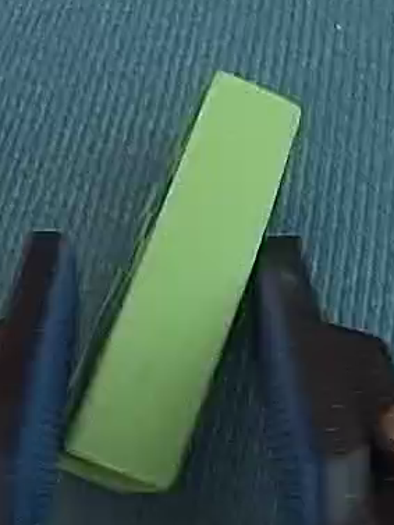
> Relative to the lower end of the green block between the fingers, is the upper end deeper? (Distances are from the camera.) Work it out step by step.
Ends: upper (x=258, y=84); lower (x=106, y=486)
Axis, lower to upper (right, down, forward): (0.33, -0.89, 0.30)
Result: Yes
